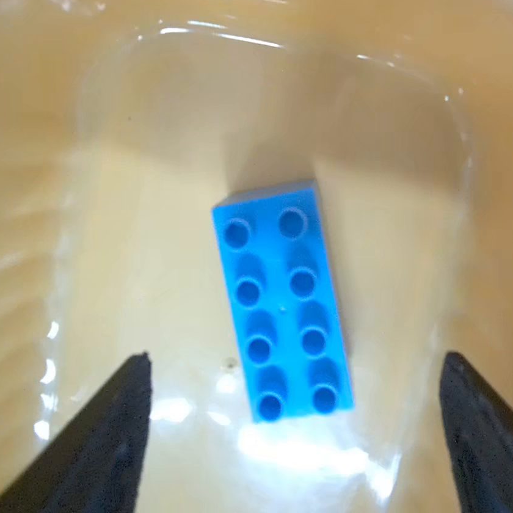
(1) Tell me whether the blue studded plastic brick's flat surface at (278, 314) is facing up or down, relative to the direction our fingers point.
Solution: up
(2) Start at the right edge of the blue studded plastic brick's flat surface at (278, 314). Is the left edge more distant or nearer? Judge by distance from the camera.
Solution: more distant
